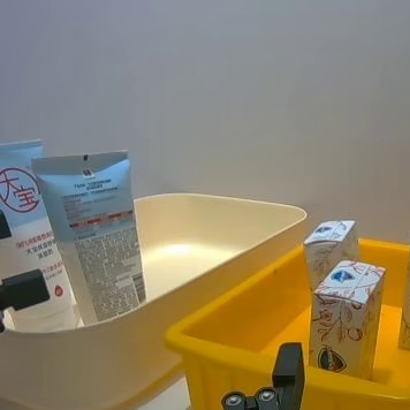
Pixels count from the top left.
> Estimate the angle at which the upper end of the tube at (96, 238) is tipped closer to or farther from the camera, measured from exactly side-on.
19° closer.
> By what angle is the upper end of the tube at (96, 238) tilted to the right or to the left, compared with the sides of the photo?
13° left.
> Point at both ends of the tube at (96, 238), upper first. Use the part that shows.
(76, 154) and (115, 319)
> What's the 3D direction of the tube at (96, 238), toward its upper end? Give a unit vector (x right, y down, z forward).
x=-0.09, y=-0.96, z=-0.27
